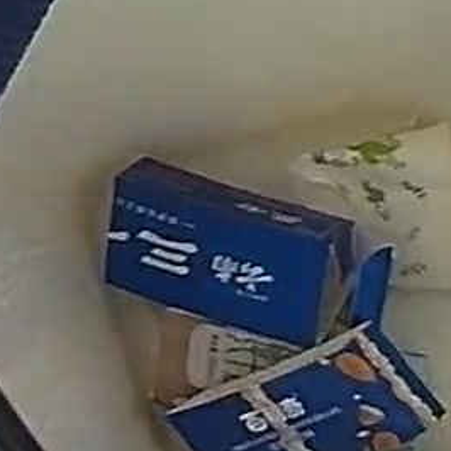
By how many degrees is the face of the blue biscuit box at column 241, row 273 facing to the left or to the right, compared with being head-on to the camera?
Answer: 8 degrees to the left.
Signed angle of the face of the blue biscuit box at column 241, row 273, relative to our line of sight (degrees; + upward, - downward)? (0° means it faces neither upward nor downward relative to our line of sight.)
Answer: 9
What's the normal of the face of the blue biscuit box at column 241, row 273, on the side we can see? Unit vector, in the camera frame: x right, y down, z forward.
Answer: x=-0.15, y=-0.20, z=-0.97
